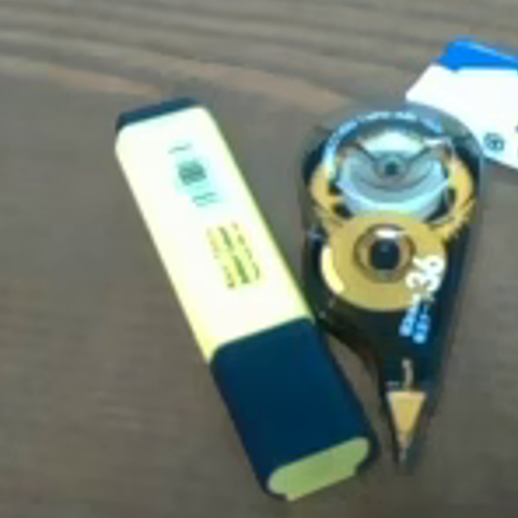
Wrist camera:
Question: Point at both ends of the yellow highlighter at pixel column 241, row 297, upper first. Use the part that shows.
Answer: column 148, row 105 and column 333, row 485

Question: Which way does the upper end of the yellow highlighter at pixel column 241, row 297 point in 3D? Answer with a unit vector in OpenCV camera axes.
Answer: x=-0.35, y=-0.70, z=0.62

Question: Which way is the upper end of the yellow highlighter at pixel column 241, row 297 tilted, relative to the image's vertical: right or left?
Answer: left

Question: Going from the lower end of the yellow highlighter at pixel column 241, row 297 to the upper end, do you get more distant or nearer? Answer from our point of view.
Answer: more distant

